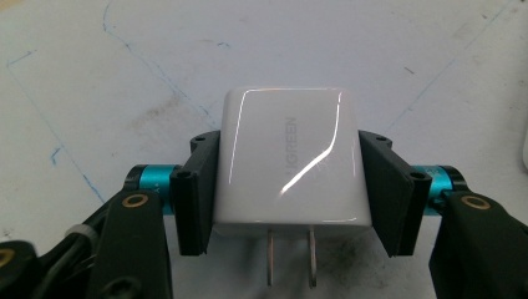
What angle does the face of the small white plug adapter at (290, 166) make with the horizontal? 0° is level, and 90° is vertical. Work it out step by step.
Normal (right, down, forward): [-0.02, -0.40, -0.92]
Up: [-0.02, -0.45, -0.89]
Result: 3 degrees
